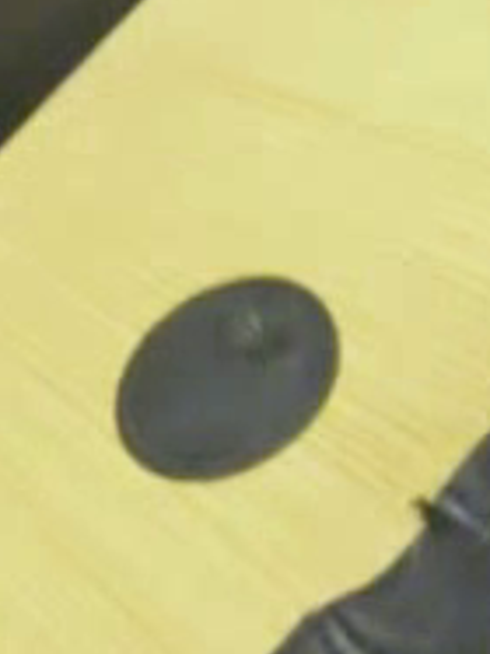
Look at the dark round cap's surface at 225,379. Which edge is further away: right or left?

left

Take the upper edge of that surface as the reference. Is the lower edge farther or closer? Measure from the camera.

closer

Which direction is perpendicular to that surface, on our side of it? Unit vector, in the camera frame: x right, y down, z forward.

[-0.47, -0.58, -0.66]

